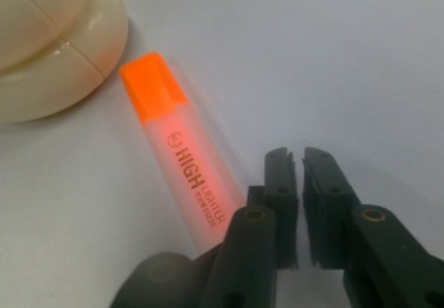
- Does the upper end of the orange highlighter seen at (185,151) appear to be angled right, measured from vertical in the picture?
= No
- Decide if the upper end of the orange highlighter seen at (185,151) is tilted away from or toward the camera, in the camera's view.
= Away from the camera
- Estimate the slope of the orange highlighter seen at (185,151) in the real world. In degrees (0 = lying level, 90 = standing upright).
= 4°
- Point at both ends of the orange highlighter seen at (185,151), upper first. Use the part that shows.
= (137,57) and (230,236)
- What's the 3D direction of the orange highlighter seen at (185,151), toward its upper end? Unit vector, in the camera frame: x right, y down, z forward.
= (-0.45, -0.80, 0.40)
